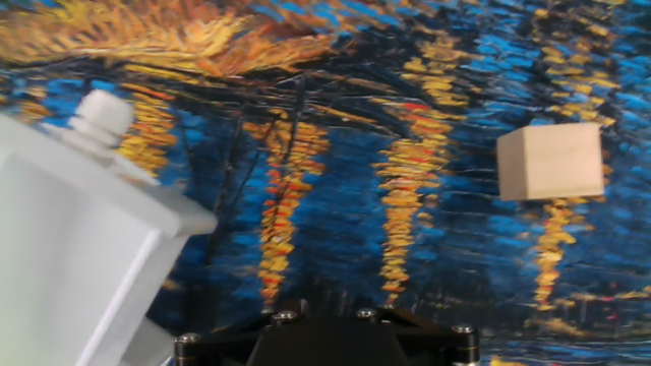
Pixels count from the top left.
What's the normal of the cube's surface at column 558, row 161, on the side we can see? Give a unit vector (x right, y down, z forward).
[-0.01, -0.06, -1.00]
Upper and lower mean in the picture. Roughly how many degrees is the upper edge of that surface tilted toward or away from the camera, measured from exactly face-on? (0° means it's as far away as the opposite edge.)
away by 7 degrees
